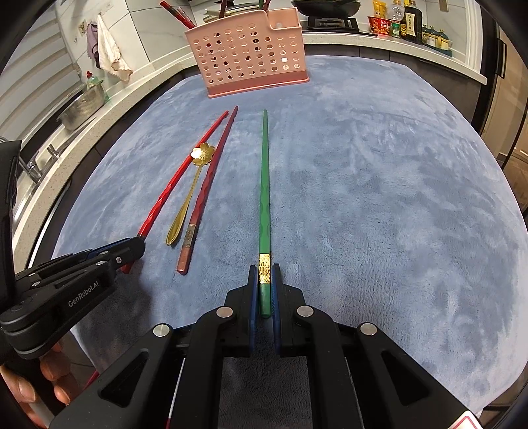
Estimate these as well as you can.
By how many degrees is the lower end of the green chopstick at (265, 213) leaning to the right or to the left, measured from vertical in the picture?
0°.
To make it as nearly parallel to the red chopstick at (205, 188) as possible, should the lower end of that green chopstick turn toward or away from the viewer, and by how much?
Turn it 2° away from the viewer.
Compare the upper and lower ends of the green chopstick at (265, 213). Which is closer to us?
Lower.
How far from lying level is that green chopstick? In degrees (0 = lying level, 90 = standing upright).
1°.
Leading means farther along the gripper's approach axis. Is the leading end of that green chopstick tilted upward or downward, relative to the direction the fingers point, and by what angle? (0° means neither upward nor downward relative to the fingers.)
41° up.
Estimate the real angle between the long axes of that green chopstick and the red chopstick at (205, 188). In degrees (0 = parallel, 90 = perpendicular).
5°.
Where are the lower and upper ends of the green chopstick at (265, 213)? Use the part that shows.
(264, 317) and (265, 110)
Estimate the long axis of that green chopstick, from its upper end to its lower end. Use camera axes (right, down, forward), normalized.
x=-0.01, y=0.81, z=-0.59
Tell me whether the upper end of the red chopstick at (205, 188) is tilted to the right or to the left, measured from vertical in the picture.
Right.
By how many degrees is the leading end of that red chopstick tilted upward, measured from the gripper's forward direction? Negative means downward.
43
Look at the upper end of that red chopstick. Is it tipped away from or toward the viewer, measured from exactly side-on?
Away.
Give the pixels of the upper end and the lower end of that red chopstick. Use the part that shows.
(237, 106) and (181, 274)
